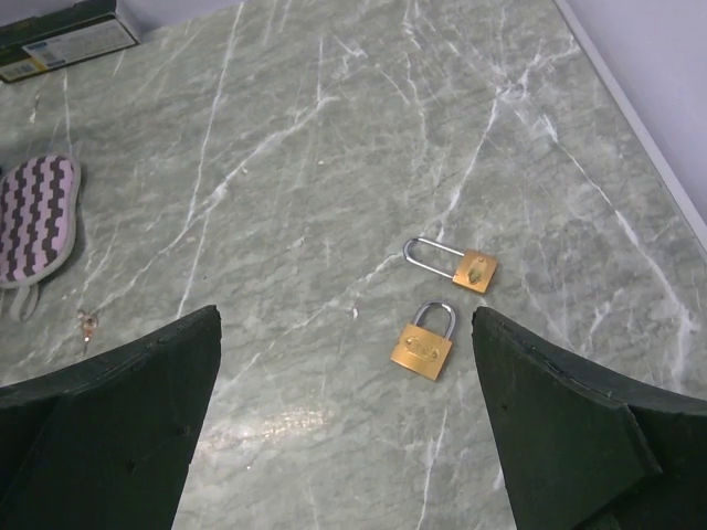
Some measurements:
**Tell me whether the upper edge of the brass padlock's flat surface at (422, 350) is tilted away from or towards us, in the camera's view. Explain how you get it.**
Normal (right, down, forward): (-0.23, -0.40, -0.89)
Result: away from us

